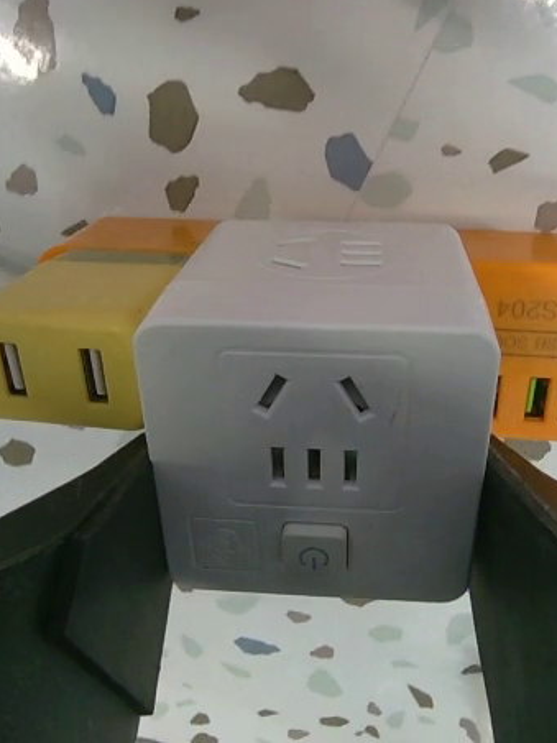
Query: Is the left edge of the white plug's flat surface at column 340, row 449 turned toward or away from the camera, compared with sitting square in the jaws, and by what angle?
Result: 4 degrees away from the camera
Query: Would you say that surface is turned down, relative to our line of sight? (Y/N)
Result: Y
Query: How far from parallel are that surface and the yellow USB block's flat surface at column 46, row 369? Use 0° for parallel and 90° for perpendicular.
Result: 5 degrees
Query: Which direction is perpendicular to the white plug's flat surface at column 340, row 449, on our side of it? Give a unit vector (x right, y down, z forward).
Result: (-0.14, 0.46, -0.88)
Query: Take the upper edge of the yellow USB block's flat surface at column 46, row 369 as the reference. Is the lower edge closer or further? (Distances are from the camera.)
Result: further
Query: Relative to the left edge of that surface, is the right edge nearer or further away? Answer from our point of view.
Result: nearer
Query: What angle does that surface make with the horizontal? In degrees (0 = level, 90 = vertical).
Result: 5 degrees
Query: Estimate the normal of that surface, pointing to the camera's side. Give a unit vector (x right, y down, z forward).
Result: (-0.22, 0.44, -0.87)
